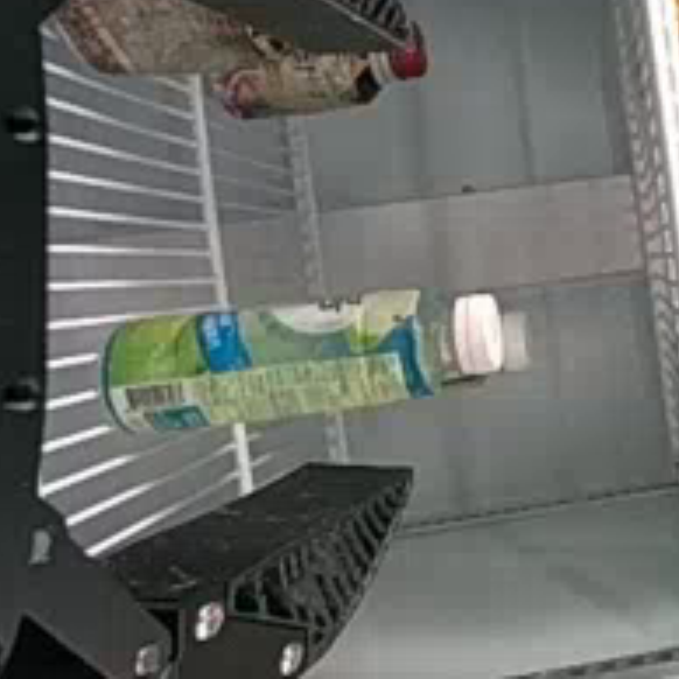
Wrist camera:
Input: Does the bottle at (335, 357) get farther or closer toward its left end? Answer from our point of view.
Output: Farther.
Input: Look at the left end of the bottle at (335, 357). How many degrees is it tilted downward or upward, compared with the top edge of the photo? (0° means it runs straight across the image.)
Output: 7° down.
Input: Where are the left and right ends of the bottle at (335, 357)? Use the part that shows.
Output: (102, 385) and (524, 335)
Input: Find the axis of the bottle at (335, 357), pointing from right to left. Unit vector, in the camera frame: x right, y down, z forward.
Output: [-0.95, 0.10, 0.29]
